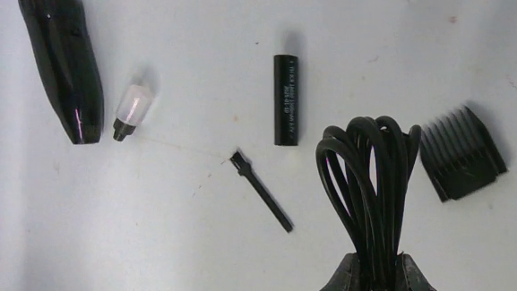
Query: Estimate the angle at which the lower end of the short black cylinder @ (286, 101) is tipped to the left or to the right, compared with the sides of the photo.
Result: 0°.
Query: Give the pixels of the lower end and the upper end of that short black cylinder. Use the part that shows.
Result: (286, 145) and (286, 54)
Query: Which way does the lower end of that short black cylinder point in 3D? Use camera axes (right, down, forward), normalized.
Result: [0.00, 1.00, 0.06]
